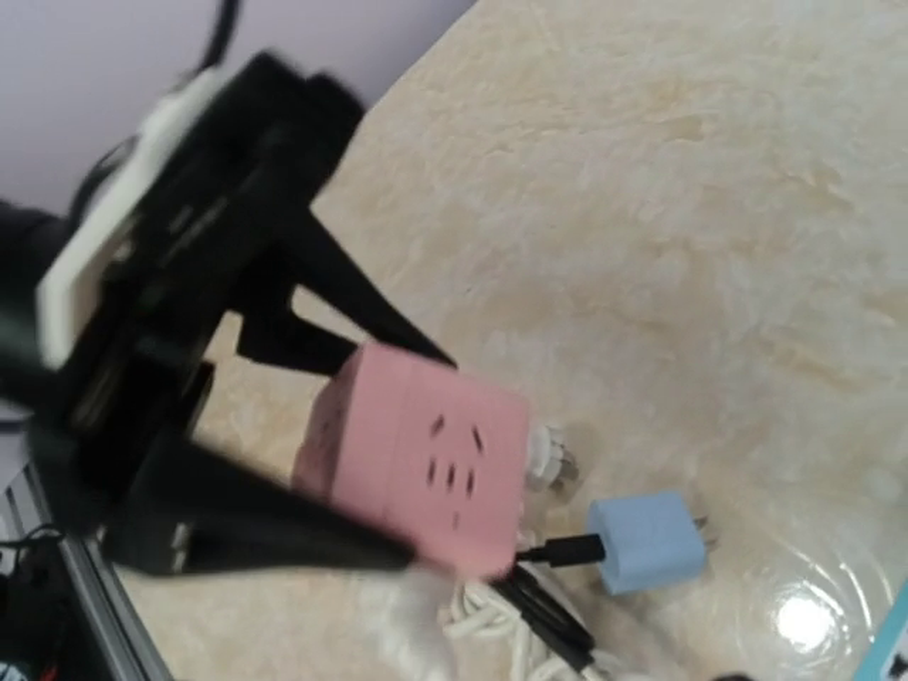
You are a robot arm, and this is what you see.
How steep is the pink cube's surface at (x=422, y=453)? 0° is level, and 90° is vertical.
51°
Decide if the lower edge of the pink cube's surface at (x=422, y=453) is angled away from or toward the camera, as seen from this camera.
Toward
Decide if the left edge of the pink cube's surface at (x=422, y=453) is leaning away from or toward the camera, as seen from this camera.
Toward
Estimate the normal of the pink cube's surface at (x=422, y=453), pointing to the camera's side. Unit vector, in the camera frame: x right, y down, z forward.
x=0.40, y=-0.45, z=-0.80
